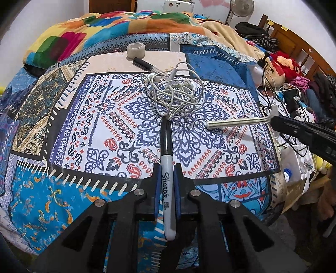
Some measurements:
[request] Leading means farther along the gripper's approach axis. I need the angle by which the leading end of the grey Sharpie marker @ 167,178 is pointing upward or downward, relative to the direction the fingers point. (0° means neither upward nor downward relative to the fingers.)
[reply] 45 deg up
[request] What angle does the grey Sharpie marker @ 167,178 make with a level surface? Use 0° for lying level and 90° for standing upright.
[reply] 1 deg
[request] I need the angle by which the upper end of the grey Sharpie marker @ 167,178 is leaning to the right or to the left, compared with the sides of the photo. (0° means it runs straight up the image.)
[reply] 2 deg left
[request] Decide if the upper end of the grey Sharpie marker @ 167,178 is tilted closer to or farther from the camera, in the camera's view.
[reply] farther
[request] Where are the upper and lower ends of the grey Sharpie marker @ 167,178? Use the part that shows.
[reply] 165,115 and 170,240
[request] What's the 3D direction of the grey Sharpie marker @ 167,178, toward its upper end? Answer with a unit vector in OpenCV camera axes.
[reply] x=-0.04, y=-0.87, z=0.48
